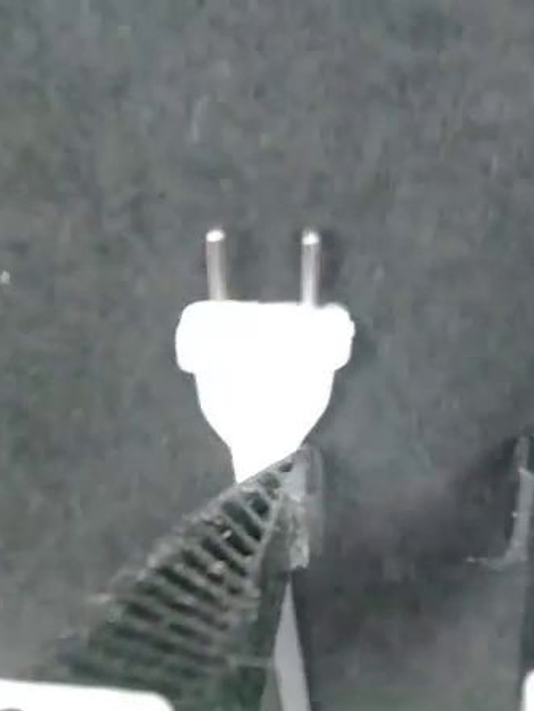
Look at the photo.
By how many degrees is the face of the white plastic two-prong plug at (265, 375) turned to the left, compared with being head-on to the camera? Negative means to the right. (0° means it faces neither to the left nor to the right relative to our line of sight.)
2

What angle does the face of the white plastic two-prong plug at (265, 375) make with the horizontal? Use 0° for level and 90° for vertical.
4°

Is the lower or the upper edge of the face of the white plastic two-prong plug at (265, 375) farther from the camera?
the lower edge

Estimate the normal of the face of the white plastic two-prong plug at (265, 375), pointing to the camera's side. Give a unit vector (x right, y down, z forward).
x=-0.03, y=0.35, z=-0.94

